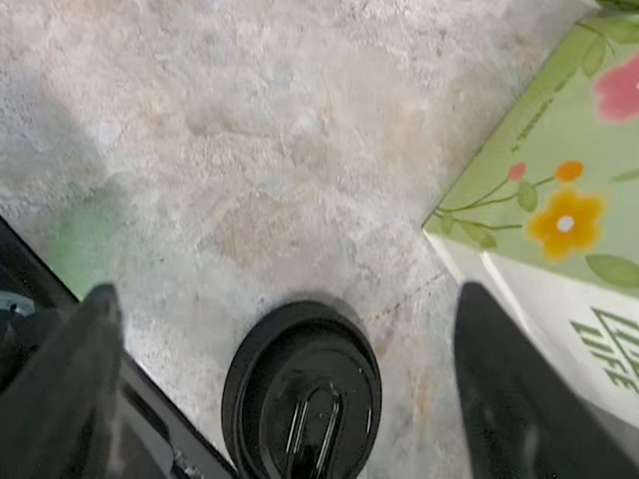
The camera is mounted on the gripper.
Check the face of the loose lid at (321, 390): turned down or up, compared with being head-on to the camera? Down.
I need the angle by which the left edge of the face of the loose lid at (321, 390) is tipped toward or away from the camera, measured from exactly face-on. Toward by 26 degrees.
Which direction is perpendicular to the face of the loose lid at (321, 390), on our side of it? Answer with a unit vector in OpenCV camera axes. [0.40, 0.20, -0.89]
